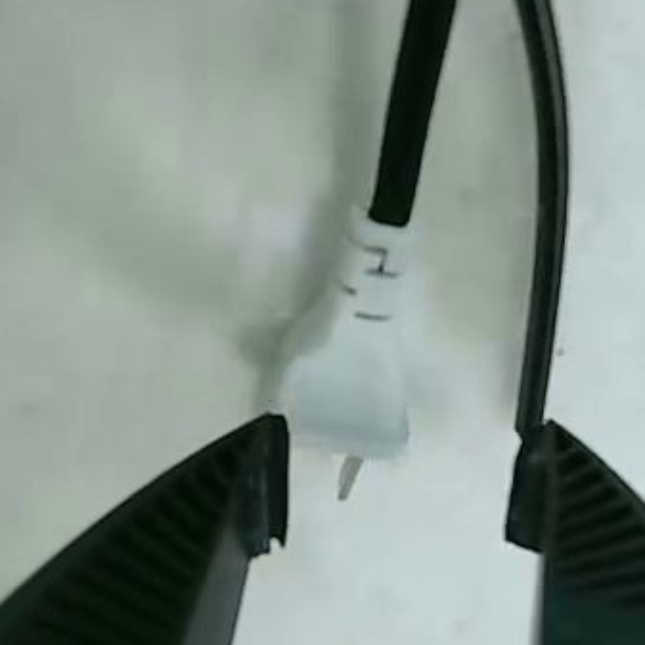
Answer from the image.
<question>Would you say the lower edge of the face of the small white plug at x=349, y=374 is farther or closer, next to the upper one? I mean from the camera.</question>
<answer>Farther.</answer>
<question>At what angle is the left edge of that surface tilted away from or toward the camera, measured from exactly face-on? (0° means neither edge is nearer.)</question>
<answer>1° toward the camera.</answer>
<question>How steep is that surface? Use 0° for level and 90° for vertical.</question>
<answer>7°.</answer>
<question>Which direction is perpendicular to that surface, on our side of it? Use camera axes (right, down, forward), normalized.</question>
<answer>x=-0.01, y=0.51, z=-0.86</answer>
